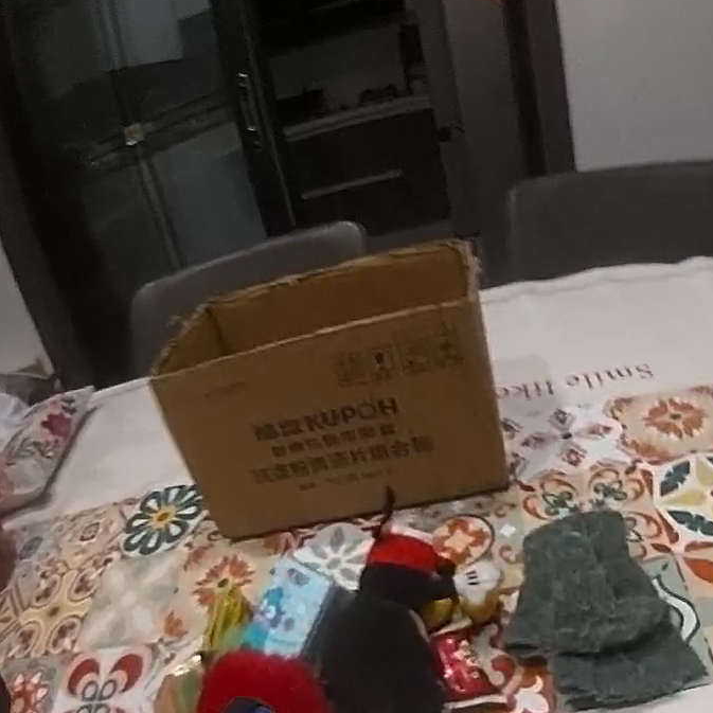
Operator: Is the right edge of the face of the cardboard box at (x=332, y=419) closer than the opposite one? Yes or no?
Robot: yes
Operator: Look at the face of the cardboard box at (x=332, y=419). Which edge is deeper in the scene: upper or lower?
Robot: lower
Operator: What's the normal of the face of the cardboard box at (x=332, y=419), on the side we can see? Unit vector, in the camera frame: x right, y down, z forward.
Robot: (-0.11, 0.45, -0.88)
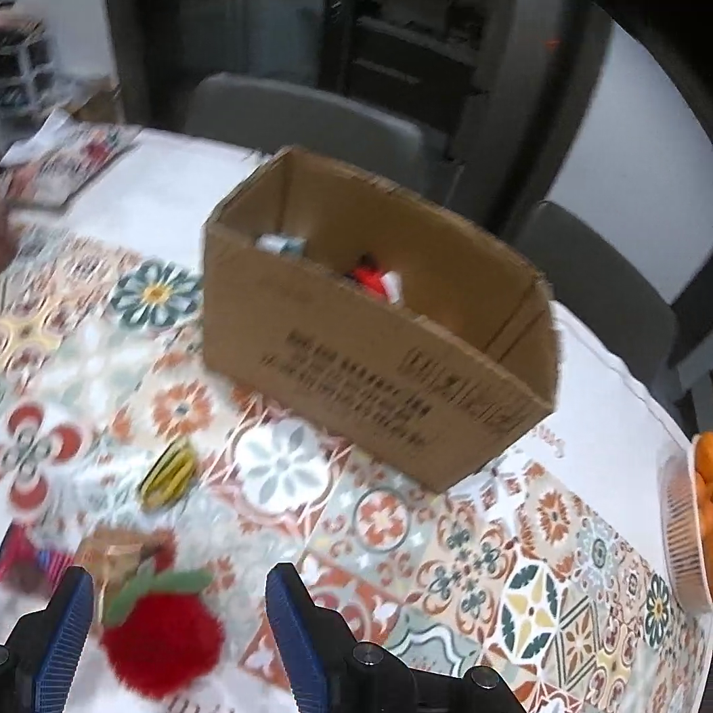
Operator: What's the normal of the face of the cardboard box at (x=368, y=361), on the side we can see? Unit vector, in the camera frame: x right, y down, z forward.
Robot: (-0.33, 0.68, -0.66)
